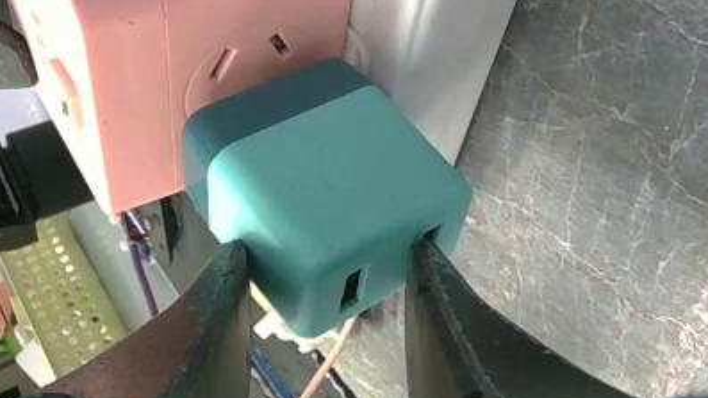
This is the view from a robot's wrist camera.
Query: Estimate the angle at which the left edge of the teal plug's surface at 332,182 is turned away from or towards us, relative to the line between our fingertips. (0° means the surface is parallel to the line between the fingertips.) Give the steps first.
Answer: Normal (right, down, forward): [0.12, -0.57, -0.81]
Line between the fingertips: [1.00, 0.00, 0.02]
Result: towards us by 6 deg
